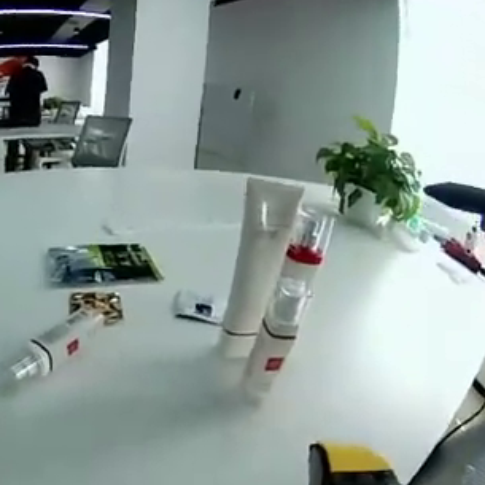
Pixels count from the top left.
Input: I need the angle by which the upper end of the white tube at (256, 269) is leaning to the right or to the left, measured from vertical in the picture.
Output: 14 deg to the right.
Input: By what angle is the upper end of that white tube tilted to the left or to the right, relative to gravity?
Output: 2 deg to the left.
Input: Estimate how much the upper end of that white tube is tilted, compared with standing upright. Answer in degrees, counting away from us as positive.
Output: 1
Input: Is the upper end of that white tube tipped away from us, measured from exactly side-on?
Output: No.
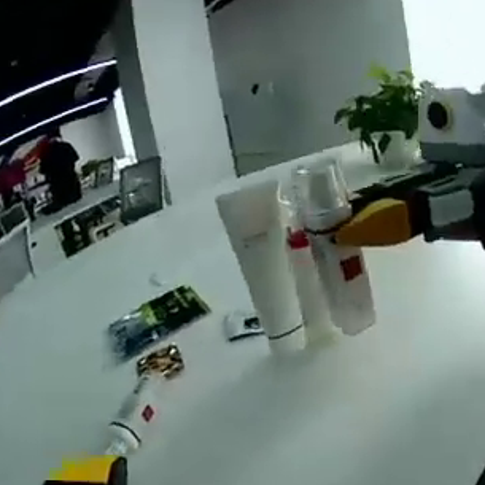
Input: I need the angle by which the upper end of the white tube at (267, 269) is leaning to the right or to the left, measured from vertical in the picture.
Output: 17 deg to the left.
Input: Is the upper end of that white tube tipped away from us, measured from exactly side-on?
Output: No.
